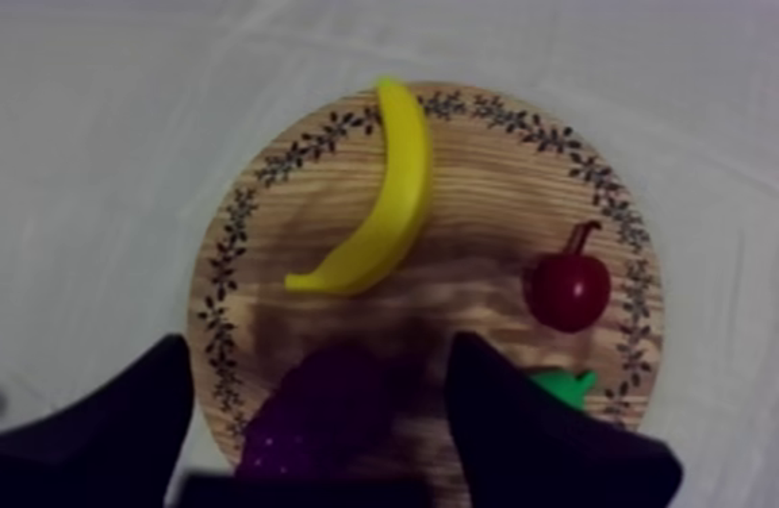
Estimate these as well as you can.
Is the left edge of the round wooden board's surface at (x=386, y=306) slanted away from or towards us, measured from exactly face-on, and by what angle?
6 deg away

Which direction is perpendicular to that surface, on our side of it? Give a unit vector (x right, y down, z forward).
(-0.10, -0.17, -0.98)

